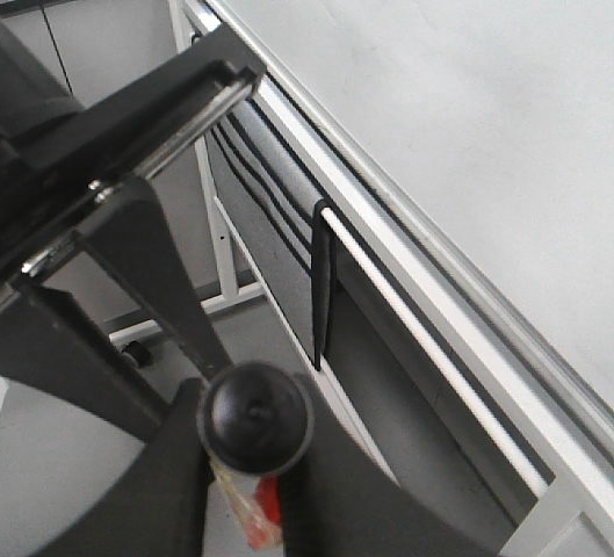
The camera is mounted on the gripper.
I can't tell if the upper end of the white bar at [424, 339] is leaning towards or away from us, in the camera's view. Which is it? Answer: away
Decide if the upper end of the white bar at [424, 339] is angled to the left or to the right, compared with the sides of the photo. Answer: left
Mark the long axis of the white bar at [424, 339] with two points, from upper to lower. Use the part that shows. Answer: [323, 209] and [545, 494]
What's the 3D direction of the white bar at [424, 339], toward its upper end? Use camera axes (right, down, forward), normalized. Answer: (-0.44, -0.67, 0.60)
